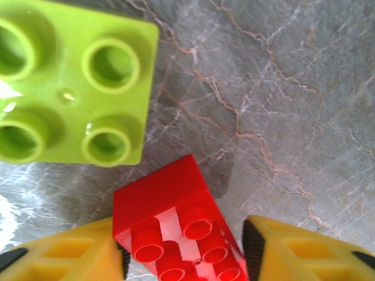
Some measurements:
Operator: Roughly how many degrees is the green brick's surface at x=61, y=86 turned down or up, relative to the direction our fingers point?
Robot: down by 3 deg
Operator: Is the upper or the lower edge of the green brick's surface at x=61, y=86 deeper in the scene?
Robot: lower
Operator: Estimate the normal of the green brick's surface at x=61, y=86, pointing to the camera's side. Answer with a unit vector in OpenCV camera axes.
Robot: x=0.25, y=0.46, z=-0.85
